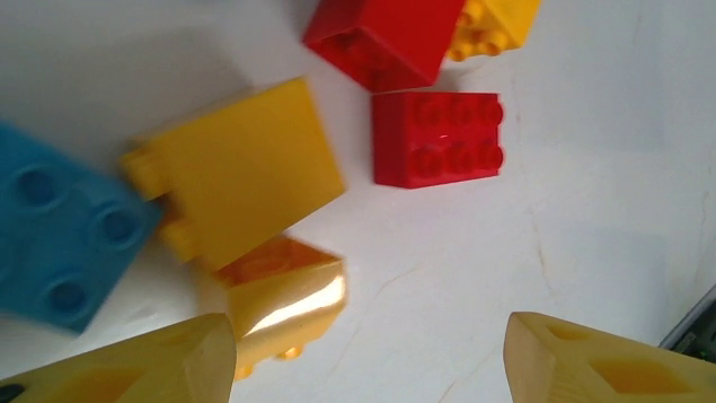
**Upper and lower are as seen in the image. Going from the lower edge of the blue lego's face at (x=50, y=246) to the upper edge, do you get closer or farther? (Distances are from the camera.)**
closer

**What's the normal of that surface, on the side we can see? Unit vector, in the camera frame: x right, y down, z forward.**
(0.62, 0.10, -0.78)

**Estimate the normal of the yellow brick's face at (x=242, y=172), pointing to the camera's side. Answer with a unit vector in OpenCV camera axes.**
(0.57, 0.13, -0.81)

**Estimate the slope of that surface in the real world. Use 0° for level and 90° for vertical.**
1 deg

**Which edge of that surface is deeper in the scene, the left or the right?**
right

